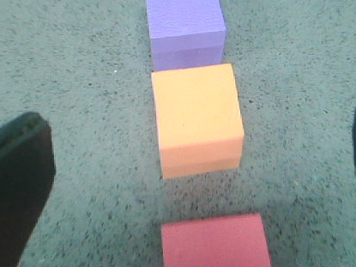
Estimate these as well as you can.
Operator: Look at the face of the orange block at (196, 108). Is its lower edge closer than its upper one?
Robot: yes
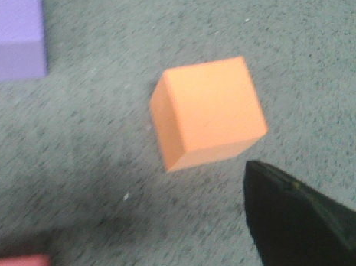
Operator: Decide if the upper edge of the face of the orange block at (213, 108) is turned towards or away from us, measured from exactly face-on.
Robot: away from us
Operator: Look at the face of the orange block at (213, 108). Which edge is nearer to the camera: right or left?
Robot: the left edge
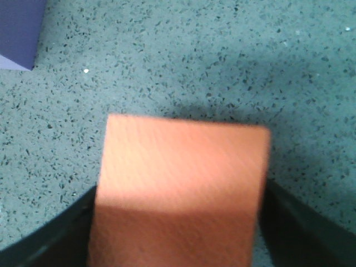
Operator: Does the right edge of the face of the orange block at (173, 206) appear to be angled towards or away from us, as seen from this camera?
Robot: towards us
